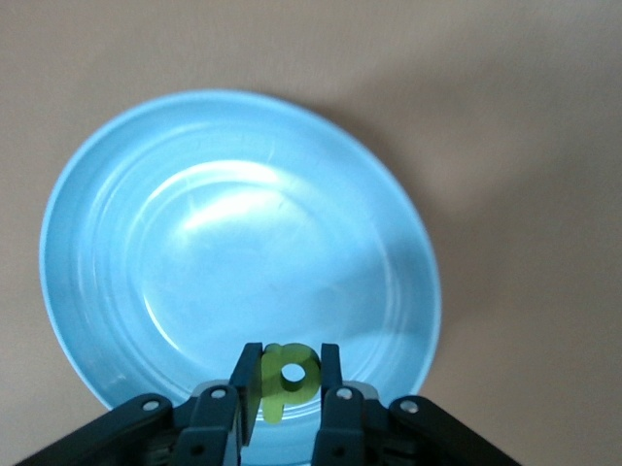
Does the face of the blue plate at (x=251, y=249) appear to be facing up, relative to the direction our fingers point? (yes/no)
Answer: No
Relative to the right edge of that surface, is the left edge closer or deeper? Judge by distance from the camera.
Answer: Deeper
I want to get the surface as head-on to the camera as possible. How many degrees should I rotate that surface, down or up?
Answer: Turn it 19° up
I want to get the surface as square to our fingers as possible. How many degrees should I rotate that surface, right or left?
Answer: Turn it 8° right
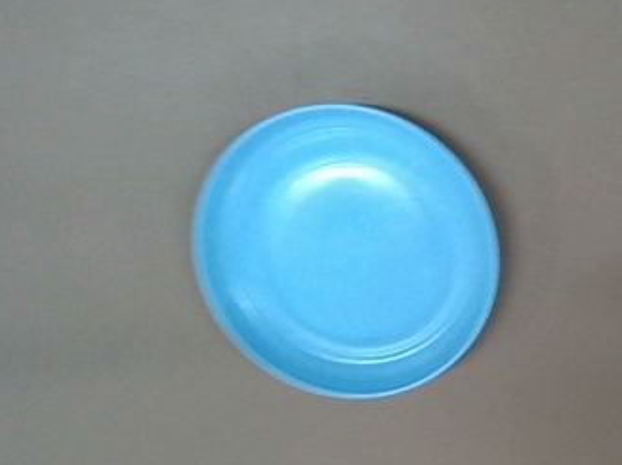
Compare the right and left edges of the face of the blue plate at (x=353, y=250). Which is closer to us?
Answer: Right
